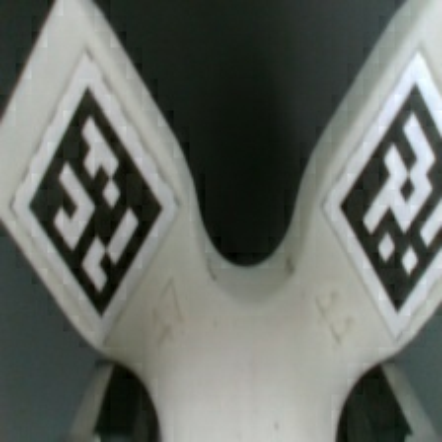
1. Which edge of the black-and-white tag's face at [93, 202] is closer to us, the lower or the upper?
upper
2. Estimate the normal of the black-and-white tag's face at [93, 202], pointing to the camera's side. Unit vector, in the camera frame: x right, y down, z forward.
[0.03, 0.34, -0.94]
